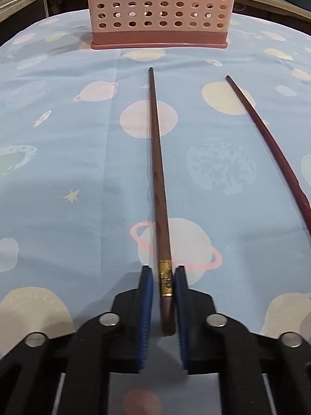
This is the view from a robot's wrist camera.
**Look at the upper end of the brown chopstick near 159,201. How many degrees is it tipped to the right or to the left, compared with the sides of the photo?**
to the left by 4 degrees

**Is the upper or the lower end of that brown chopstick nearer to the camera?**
the lower end

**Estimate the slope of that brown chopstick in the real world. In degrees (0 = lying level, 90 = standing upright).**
1 degree

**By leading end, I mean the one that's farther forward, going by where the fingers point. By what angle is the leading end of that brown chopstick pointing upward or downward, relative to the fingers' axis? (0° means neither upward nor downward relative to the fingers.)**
upward by 45 degrees

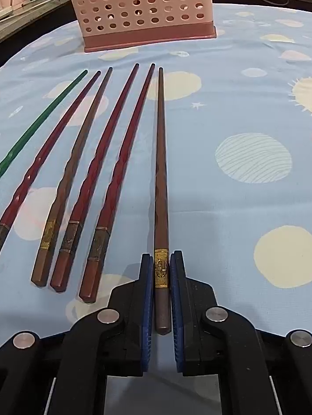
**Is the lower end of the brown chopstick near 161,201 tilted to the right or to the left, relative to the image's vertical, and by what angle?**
0 degrees

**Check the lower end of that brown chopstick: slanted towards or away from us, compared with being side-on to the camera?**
towards us

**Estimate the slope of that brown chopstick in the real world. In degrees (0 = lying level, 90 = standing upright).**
2 degrees

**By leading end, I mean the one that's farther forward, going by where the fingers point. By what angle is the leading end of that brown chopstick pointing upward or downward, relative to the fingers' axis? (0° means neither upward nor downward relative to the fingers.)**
upward by 35 degrees

